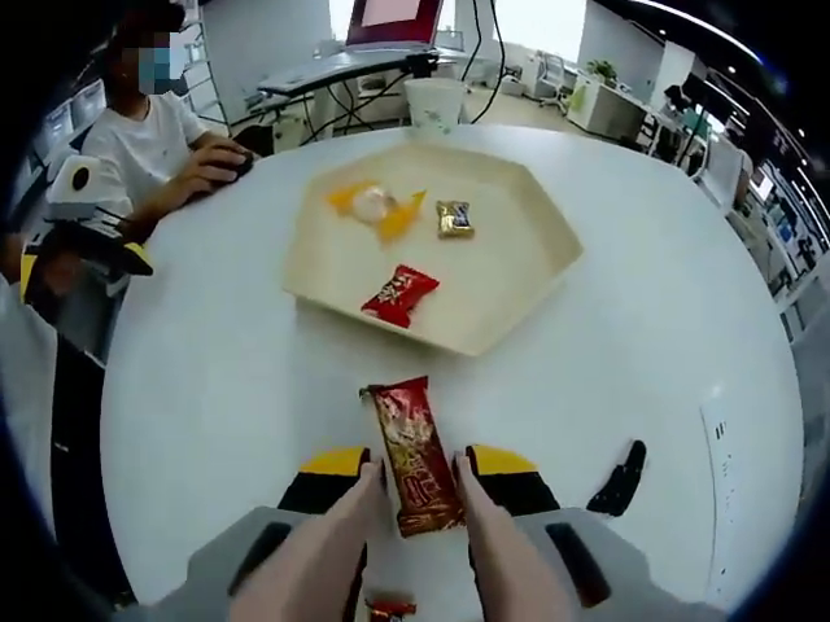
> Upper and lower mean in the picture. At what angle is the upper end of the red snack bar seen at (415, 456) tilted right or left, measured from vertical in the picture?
16° left
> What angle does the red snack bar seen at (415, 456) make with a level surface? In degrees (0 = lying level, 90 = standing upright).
1°
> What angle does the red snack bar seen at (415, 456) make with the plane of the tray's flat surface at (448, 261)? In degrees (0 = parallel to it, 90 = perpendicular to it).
2°
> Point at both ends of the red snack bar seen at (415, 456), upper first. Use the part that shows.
(394, 379) and (438, 531)
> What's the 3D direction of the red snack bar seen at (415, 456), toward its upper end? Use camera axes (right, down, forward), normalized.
x=-0.26, y=-0.82, z=0.52
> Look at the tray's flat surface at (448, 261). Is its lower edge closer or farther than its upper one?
closer
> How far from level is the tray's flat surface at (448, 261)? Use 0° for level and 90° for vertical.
2°
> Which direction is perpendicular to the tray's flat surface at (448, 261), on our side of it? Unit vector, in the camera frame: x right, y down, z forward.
x=-0.02, y=-0.49, z=-0.87
